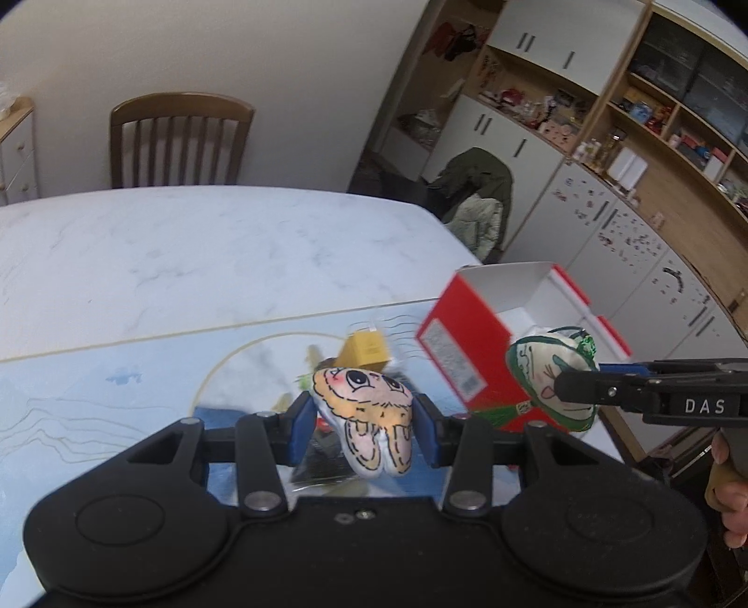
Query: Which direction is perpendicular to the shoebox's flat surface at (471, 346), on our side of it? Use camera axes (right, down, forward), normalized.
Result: x=-0.78, y=0.14, z=-0.61
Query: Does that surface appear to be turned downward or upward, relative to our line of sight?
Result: Downward.
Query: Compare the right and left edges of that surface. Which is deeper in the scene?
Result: The left edge.
